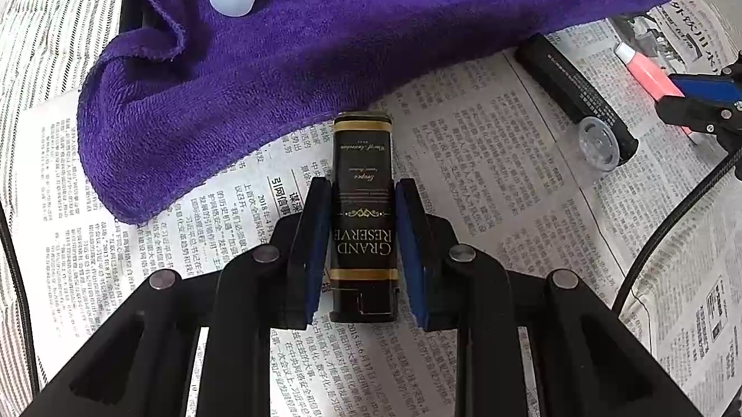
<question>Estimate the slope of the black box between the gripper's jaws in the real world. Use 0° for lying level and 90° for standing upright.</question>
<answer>0 degrees</answer>
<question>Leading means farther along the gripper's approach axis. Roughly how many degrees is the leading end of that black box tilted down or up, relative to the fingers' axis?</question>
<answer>49 degrees up</answer>
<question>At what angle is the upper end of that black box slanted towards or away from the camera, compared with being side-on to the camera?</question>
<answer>7 degrees away from the camera</answer>
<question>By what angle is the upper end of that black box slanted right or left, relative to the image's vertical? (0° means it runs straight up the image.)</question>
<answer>1 degree left</answer>
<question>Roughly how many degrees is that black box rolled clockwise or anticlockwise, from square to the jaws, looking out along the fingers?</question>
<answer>1 degree anticlockwise</answer>
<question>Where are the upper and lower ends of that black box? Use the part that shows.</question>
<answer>(362, 112) and (364, 323)</answer>
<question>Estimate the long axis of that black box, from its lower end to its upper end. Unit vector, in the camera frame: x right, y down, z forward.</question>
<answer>x=-0.02, y=-0.99, z=0.14</answer>
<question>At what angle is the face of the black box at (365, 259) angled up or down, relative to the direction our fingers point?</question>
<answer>39 degrees up</answer>
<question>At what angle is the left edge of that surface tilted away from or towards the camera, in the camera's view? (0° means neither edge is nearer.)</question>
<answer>3 degrees towards the camera</answer>
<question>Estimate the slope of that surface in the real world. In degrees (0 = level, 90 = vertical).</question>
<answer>3 degrees</answer>
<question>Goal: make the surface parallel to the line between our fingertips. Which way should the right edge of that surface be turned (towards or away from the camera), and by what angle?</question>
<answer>turn it 1 degree towards the camera</answer>
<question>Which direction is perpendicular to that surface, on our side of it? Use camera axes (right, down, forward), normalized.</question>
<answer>x=0.06, y=-0.10, z=-0.99</answer>
